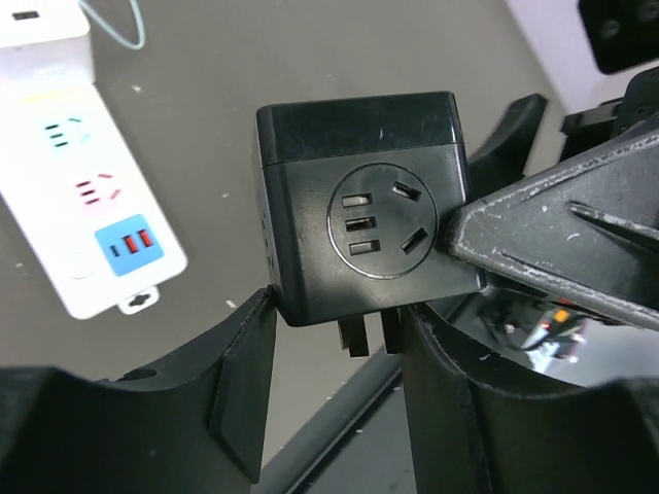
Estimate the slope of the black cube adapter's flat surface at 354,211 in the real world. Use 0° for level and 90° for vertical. 21 deg
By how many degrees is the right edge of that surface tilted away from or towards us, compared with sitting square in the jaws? 10 deg away
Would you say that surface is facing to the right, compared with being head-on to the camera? yes
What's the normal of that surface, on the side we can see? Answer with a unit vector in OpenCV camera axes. [0.13, -0.02, -0.99]
